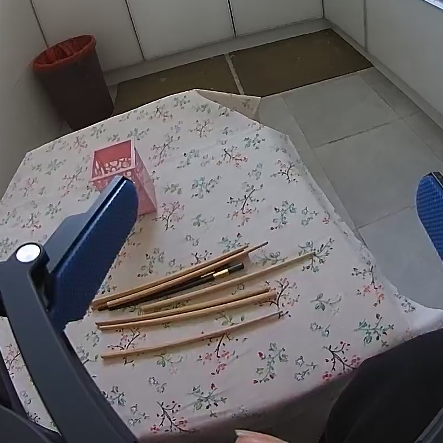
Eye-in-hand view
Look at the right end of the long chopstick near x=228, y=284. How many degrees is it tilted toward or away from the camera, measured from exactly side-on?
4° toward.
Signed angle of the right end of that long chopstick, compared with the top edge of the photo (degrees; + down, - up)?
-18
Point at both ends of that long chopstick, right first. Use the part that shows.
x=313, y=252 and x=140, y=308
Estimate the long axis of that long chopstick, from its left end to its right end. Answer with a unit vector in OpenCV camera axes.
[0.94, -0.33, -0.02]
